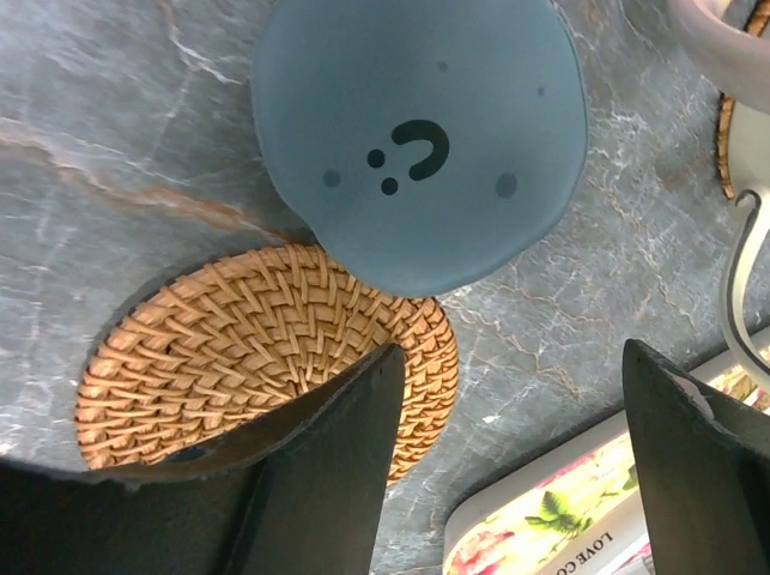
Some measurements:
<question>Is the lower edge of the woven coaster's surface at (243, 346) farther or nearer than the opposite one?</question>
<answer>farther</answer>
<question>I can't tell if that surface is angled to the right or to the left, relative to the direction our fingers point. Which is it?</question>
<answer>right</answer>
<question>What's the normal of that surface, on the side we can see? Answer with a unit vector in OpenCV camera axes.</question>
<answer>x=0.25, y=0.30, z=-0.92</answer>
